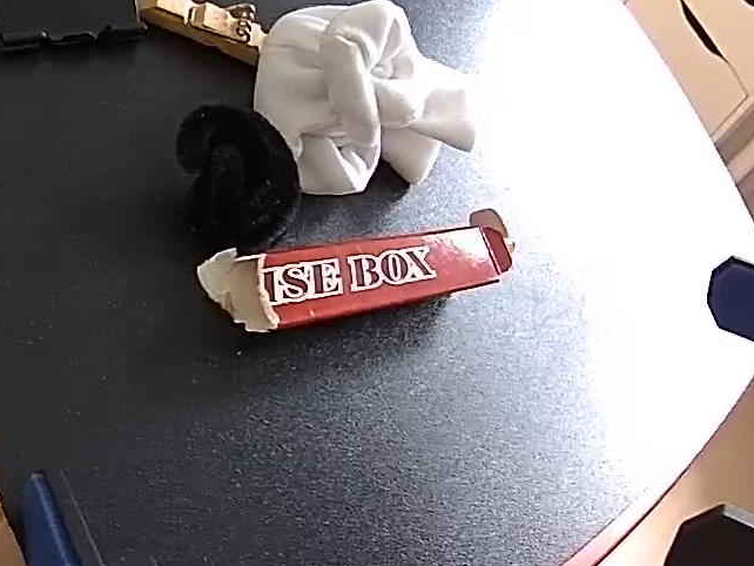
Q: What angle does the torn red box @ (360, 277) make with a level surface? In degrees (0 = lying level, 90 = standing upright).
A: 1°
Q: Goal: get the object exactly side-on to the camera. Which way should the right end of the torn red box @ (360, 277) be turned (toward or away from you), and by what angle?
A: turn it 43° toward me
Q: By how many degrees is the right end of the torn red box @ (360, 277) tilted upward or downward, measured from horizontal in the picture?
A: 10° upward
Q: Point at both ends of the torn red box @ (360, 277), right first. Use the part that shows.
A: (513, 249) and (202, 305)
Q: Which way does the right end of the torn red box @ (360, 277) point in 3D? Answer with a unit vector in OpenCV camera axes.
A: x=0.74, y=-0.13, z=0.66
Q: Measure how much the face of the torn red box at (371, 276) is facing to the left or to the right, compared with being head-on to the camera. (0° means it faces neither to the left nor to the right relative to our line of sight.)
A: 40° to the right
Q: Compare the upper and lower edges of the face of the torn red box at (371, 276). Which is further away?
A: the upper edge
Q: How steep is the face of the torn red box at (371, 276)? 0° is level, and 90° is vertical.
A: 5°
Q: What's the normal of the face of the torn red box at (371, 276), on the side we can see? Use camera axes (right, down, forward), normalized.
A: x=0.60, y=-0.38, z=-0.70
